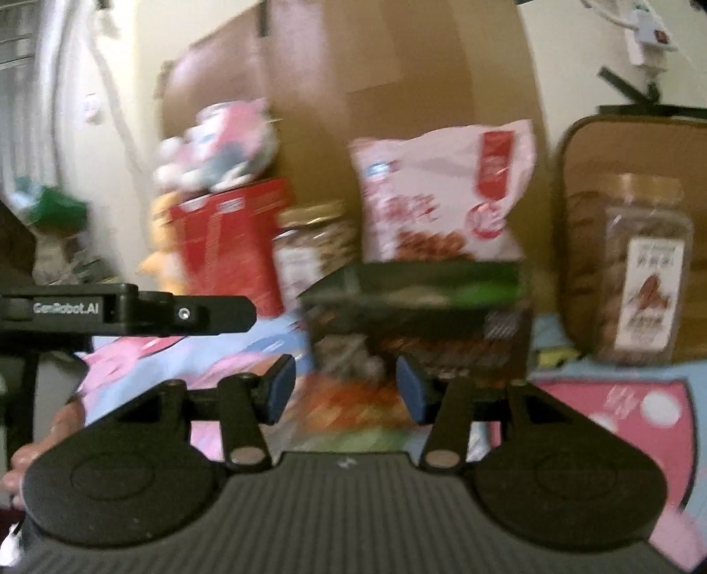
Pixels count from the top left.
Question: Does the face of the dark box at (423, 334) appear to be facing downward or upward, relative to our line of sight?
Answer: down

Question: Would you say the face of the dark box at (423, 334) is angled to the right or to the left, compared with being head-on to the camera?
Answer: left

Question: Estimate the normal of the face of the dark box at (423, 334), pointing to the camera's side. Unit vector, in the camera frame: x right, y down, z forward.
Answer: [-0.41, 0.32, -0.85]

